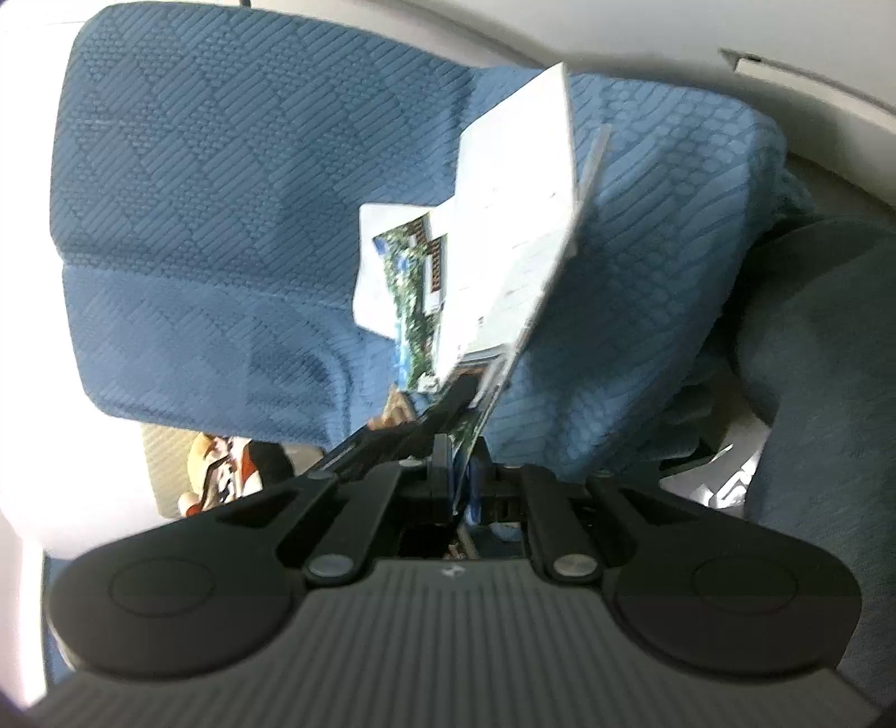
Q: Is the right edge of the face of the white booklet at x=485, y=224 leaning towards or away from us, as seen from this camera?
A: towards
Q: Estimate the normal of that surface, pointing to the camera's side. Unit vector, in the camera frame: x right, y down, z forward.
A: (-0.85, -0.04, -0.52)
